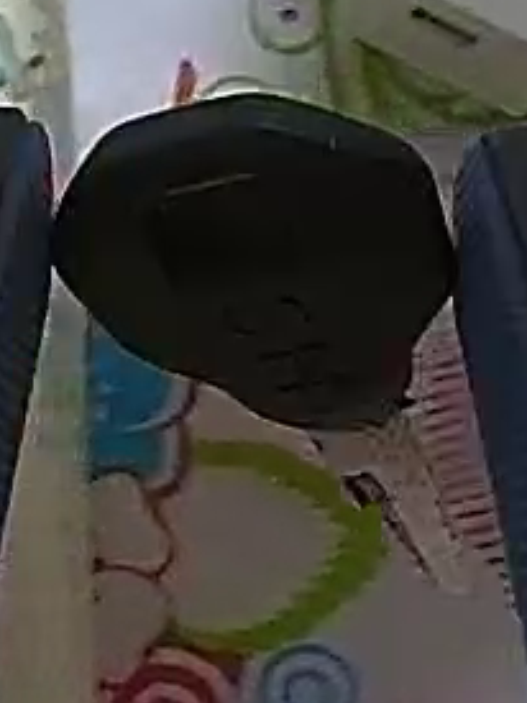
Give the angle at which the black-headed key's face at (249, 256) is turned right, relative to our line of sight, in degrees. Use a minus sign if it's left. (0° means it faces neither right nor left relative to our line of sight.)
5
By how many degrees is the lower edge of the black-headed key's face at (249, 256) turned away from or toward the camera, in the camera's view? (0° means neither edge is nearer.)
Away by 8 degrees.
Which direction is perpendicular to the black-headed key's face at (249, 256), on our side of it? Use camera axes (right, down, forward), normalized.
(0.09, 0.20, -0.98)
